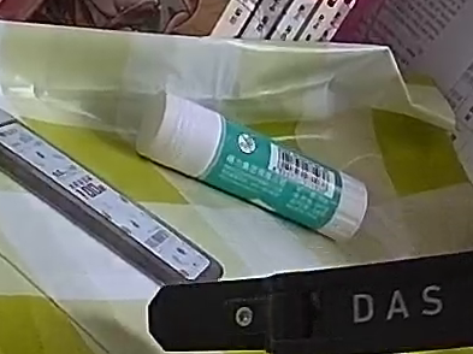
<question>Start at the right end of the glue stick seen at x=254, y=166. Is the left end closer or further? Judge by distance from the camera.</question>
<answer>closer</answer>
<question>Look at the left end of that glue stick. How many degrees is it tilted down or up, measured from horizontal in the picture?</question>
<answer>25° up</answer>
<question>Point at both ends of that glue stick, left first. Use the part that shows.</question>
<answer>x=143, y=116 and x=364, y=219</answer>
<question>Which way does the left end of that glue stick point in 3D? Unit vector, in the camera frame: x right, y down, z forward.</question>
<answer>x=-0.84, y=-0.36, z=-0.40</answer>
